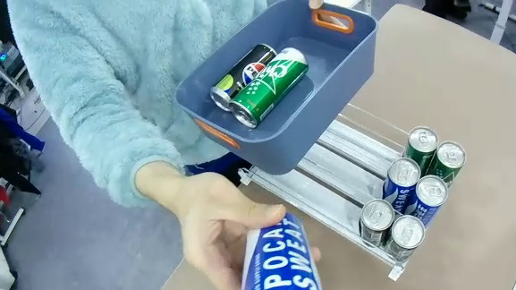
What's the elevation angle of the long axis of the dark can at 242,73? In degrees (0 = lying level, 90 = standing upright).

1 deg

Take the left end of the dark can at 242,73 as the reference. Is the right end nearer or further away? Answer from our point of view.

further away

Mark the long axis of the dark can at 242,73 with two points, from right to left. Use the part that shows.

270,46 and 214,102

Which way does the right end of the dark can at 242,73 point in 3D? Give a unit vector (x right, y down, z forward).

[0.63, -0.74, 0.24]

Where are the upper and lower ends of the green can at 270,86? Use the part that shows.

303,54 and 238,120

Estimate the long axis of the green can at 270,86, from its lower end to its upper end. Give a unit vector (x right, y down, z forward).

[0.63, -0.72, 0.28]

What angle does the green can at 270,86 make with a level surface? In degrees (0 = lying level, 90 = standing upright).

1 deg

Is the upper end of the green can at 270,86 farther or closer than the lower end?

farther

